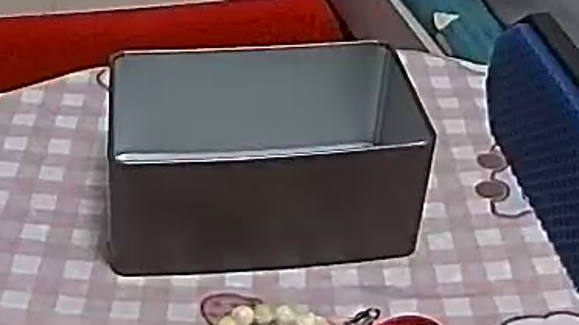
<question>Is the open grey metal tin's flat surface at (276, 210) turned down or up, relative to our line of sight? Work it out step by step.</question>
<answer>Normal (right, down, forward): (0.16, 0.59, -0.79)
Result: down</answer>
